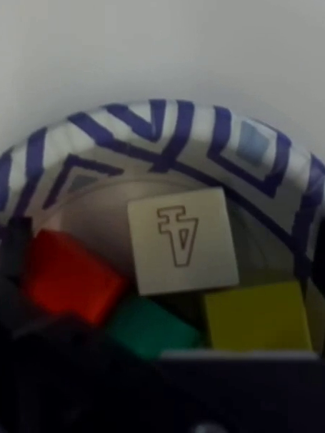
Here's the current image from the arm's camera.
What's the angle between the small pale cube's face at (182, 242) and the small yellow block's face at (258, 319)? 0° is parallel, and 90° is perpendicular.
11 deg

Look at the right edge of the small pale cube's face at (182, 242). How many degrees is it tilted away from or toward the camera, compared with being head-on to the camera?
away from the camera by 2 deg

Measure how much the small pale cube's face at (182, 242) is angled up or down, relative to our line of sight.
down by 7 deg

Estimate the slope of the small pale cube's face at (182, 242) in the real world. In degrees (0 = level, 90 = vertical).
11 deg

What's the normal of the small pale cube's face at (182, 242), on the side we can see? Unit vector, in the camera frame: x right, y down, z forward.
x=0.00, y=0.07, z=-1.00

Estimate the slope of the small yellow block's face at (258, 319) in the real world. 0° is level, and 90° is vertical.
13 deg

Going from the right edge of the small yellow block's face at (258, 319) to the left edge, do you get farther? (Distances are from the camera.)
no

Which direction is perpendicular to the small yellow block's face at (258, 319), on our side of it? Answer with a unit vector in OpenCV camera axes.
x=0.10, y=-0.09, z=-0.99

